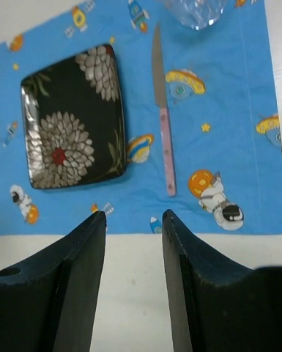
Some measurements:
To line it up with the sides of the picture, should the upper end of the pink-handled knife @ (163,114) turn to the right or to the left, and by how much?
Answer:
Turn it right by 7 degrees.
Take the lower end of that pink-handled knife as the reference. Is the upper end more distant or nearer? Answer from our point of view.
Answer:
More distant.
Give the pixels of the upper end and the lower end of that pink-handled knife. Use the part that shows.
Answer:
(152,23) and (173,196)
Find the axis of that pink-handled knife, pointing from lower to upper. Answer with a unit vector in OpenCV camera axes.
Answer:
x=-0.11, y=-0.99, z=0.07
